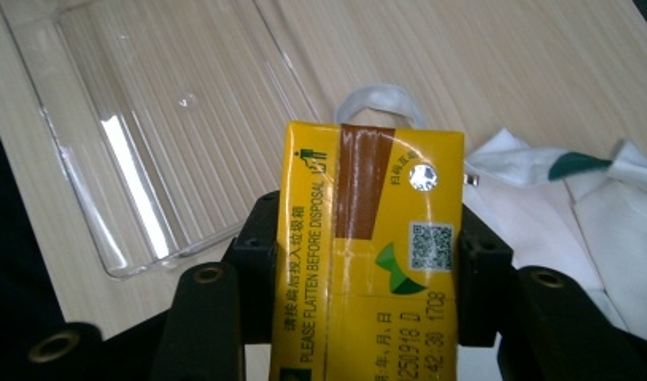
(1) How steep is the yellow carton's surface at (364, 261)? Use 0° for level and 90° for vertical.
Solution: 7°
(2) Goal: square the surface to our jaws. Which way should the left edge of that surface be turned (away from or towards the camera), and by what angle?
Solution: Turn it 1° towards the camera
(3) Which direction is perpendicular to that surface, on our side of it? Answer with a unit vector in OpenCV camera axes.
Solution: [-0.01, -0.08, -1.00]
